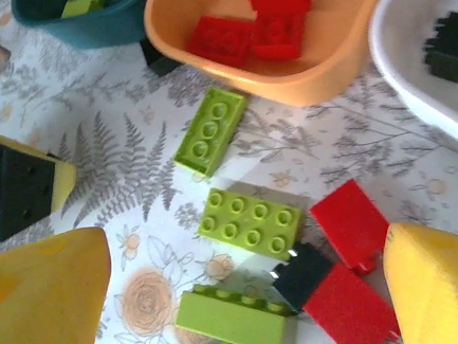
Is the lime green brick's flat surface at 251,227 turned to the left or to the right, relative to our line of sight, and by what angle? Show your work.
Normal (right, down, forward): [-0.38, -0.27, -0.88]
Result: 20° left.
